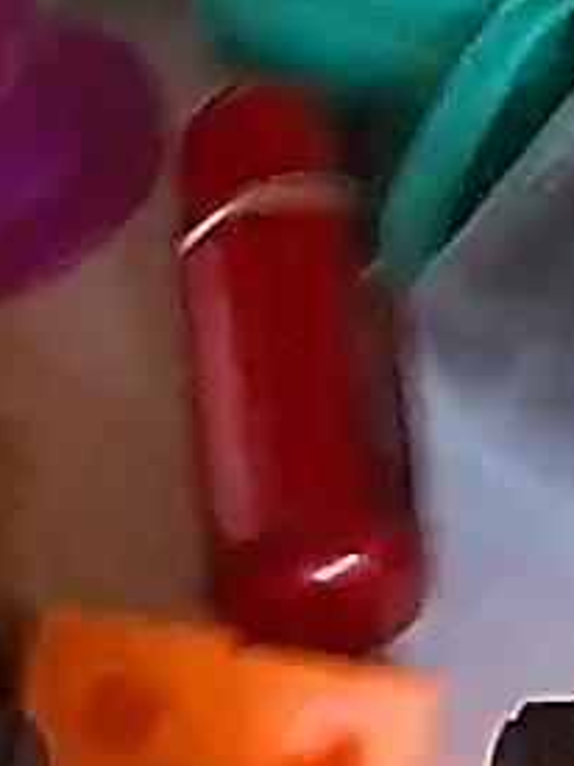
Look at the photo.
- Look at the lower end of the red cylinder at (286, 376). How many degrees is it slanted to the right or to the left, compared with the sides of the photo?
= 10° right
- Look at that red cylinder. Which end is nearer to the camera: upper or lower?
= Lower
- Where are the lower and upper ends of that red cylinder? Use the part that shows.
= (335, 667) and (237, 85)
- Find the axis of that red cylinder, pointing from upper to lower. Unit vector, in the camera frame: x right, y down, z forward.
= [0.14, 0.84, -0.53]
